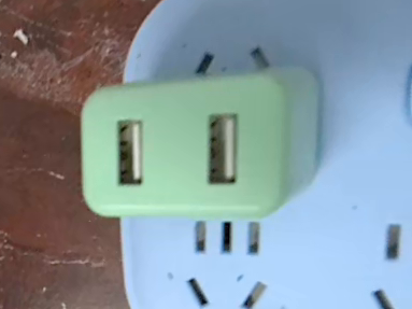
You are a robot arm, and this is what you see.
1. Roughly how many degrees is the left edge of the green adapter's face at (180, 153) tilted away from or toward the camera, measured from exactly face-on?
15° away from the camera.
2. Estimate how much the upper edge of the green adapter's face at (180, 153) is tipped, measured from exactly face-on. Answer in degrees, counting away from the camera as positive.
-5
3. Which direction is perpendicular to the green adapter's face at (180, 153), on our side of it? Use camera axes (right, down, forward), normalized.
[-0.23, 0.08, -0.97]
